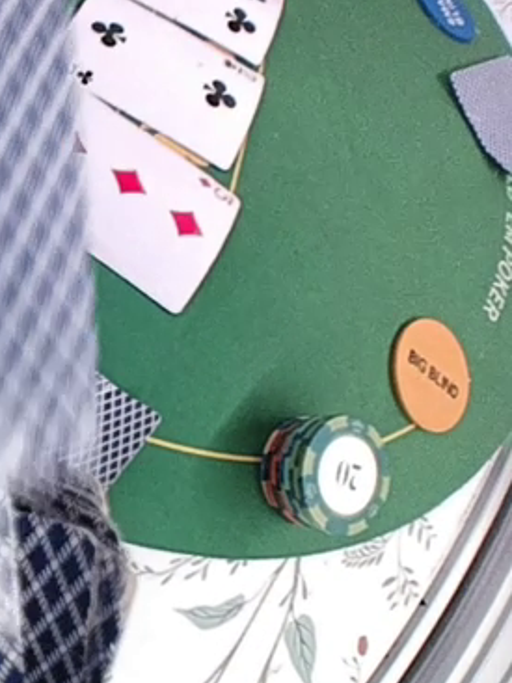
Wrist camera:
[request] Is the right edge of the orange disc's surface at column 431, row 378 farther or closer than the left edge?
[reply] farther
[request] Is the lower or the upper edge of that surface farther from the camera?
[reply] upper
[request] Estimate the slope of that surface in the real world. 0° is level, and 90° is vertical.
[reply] 1°
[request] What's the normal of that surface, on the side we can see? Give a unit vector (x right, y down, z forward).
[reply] x=0.47, y=-0.18, z=-0.86
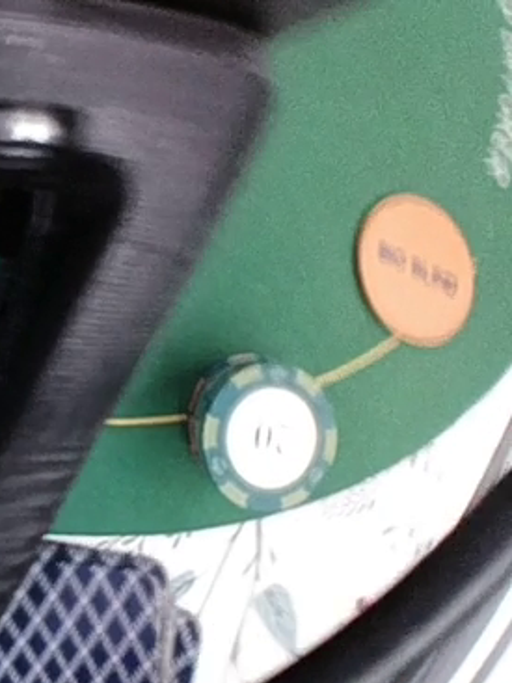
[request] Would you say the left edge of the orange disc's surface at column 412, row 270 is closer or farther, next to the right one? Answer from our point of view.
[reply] closer
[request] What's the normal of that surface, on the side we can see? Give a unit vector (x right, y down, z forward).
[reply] x=0.30, y=-0.06, z=-0.95
